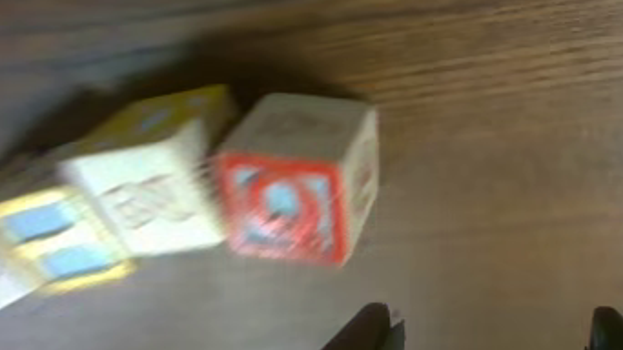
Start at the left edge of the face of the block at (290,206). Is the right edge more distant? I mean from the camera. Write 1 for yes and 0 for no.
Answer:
0
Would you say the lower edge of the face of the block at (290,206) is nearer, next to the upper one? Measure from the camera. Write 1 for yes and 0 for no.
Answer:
0
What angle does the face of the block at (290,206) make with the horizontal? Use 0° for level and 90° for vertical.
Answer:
1°
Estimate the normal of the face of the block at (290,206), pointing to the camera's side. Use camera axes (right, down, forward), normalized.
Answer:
(-0.31, 0.54, -0.78)
